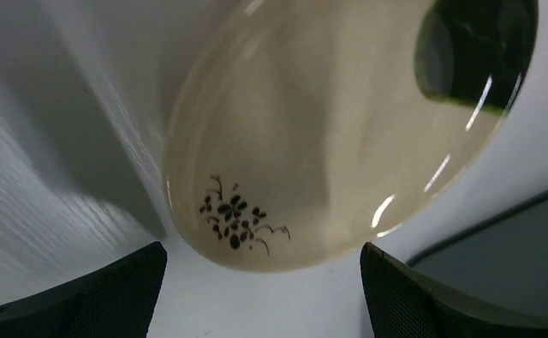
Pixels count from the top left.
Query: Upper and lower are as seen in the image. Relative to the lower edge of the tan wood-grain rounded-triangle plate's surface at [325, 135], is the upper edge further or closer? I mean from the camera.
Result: Closer
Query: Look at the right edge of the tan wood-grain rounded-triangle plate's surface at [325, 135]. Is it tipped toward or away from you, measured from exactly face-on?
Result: Away
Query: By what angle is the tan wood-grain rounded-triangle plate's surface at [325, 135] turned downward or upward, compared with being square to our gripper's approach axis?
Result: 1 deg up
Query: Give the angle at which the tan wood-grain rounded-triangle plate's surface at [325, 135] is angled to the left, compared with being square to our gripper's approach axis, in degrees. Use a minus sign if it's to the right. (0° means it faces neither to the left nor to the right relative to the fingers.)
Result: -23
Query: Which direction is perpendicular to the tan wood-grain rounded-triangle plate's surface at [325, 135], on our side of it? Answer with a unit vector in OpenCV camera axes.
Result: [0.38, 0.63, -0.68]
